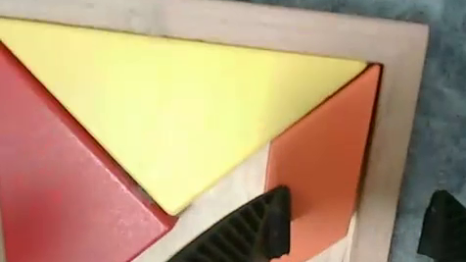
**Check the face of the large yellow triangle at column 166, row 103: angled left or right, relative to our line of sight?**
Left.

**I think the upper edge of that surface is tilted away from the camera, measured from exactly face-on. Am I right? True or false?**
False.

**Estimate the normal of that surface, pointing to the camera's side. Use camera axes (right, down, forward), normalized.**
[-0.24, 0.31, -0.92]

